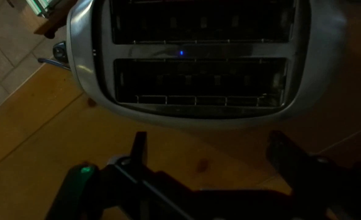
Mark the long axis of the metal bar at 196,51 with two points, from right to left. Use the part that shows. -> 295,50 and 108,52
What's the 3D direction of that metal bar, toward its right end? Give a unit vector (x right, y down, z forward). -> [1.00, 0.03, -0.08]
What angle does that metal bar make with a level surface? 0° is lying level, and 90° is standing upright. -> 1 degree
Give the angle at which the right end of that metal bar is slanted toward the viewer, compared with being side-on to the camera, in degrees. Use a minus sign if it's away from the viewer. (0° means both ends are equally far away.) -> 1
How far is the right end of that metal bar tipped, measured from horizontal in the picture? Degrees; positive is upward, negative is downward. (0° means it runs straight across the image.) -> 0
